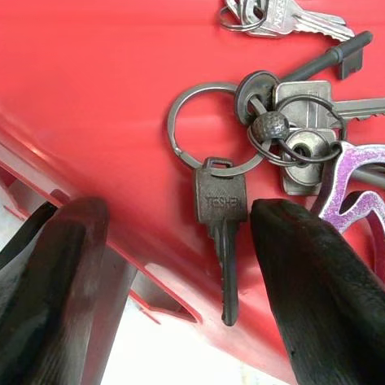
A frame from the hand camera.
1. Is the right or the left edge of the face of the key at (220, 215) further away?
Right.
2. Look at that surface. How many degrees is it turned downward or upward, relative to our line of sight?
Up by 7°.
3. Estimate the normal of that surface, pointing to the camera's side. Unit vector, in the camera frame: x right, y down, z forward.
x=0.25, y=-0.18, z=-0.95
